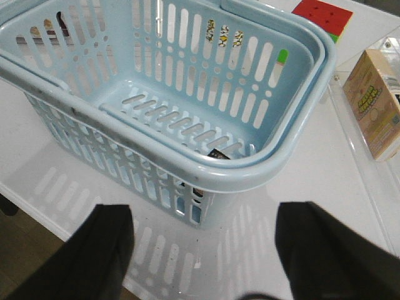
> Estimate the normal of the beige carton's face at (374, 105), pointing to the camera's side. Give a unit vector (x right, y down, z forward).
[-1.00, -0.04, -0.09]
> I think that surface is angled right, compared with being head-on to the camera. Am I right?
no
